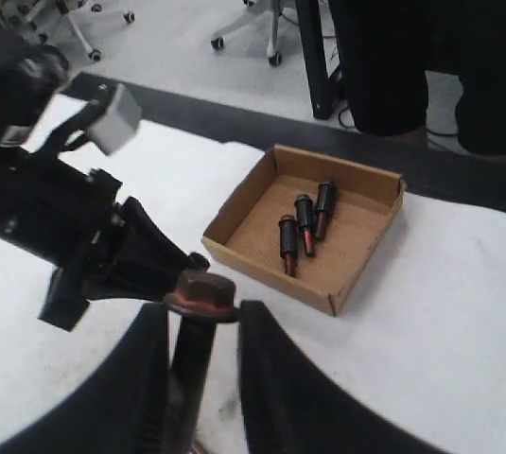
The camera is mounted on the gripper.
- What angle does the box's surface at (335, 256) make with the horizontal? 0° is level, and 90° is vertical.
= 1 degree
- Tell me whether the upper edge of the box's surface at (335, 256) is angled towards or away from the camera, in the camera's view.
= away
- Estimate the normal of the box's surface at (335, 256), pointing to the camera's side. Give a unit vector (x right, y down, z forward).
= x=-0.23, y=-0.59, z=-0.78
